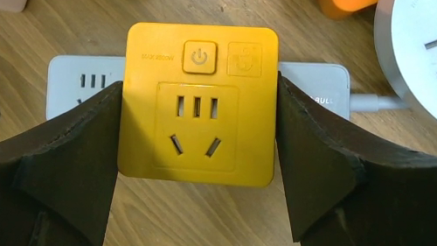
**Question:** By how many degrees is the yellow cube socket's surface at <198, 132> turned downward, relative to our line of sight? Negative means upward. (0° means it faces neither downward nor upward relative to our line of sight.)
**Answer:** 13

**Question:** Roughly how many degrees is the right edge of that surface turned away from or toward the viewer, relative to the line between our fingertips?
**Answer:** 1 degree toward the viewer.

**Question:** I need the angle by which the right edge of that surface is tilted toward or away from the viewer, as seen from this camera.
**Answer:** 4 degrees toward the viewer.

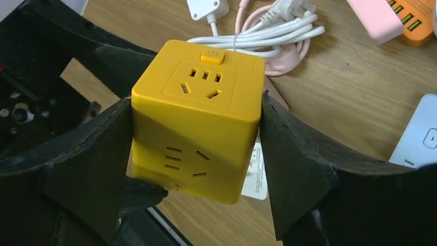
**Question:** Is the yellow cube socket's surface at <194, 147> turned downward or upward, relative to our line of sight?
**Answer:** Downward.

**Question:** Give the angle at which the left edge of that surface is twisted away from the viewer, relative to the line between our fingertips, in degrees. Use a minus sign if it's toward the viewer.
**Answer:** 10

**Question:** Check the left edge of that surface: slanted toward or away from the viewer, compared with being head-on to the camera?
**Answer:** Away from the viewer.

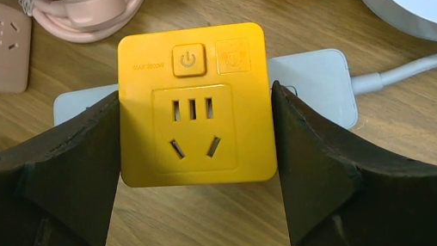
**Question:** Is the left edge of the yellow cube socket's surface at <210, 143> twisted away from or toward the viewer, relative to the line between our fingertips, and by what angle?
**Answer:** 7 degrees away from the viewer.

